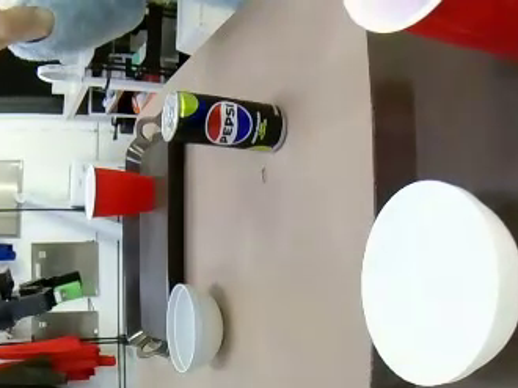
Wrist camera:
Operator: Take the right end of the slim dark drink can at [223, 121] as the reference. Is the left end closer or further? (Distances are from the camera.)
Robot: closer
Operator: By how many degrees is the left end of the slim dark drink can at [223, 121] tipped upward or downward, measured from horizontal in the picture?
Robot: up by 7 degrees
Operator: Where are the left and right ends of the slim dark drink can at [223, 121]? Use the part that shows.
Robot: [162, 114] and [285, 130]
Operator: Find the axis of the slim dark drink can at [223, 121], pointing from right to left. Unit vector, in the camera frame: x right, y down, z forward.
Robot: [-0.90, -0.09, -0.43]
